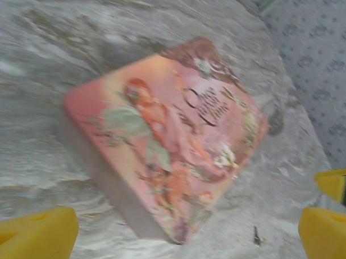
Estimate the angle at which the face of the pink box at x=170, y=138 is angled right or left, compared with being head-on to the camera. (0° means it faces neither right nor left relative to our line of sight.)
30 deg right.

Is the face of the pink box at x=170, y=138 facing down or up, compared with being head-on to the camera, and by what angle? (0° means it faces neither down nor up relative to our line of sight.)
21 deg up.

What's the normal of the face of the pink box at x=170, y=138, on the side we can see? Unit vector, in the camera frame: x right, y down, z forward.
[0.48, -0.35, -0.80]

